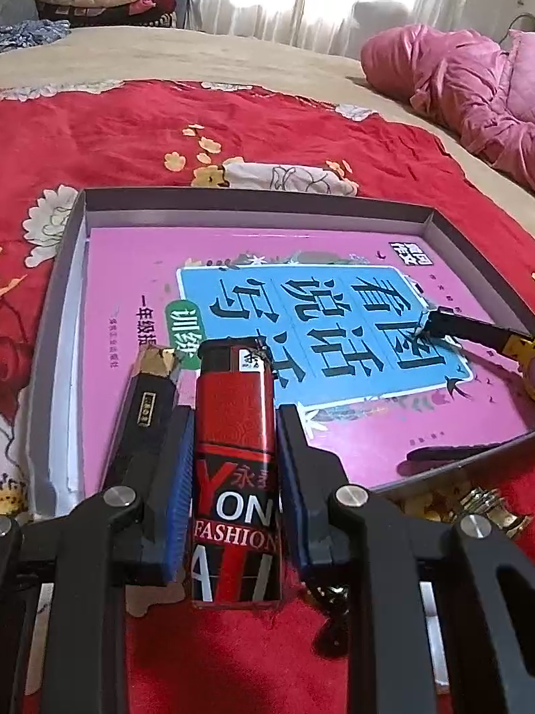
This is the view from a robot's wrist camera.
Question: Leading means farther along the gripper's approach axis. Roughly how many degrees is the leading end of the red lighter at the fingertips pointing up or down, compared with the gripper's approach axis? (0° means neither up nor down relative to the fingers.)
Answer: 40° up

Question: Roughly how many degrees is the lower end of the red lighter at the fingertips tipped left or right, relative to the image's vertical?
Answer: 1° right

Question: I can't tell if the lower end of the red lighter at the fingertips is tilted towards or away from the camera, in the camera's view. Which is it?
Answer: Towards

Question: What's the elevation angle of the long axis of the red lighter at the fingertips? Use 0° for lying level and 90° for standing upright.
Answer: 11°

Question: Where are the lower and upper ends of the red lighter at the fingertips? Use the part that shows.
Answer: (238, 606) and (233, 338)

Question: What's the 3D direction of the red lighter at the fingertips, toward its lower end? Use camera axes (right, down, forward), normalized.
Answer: (0.06, 0.88, -0.48)

